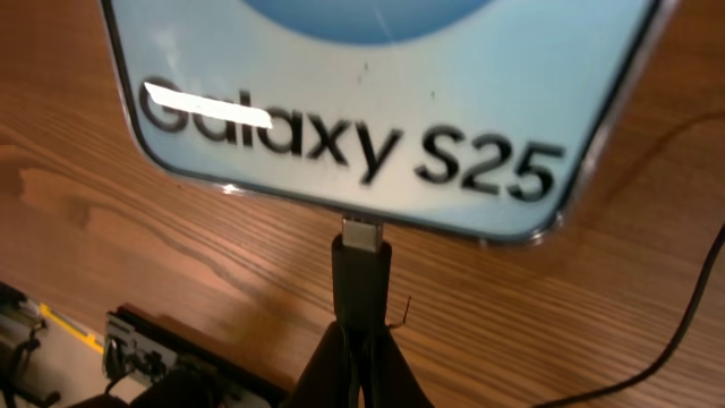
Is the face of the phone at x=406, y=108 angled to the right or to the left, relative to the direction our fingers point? To the left
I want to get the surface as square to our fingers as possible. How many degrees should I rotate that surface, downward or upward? Turn it upward by 2°
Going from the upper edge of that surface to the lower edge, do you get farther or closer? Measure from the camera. Farther
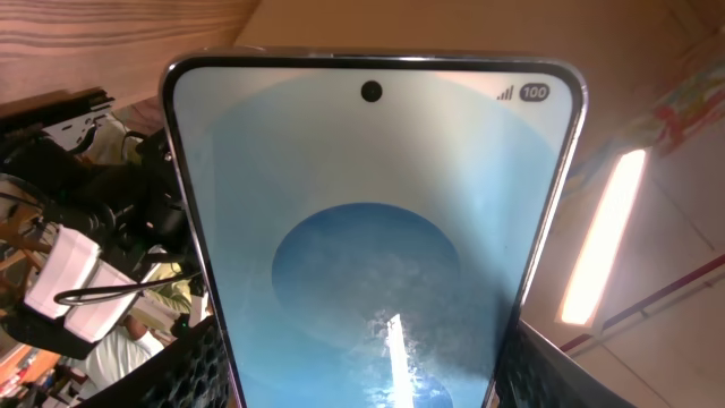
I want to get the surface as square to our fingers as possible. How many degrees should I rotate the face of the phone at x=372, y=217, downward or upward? Turn it upward by 1°
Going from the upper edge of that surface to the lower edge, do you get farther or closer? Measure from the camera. Farther
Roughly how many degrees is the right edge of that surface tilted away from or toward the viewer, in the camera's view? Away from the viewer by 2°
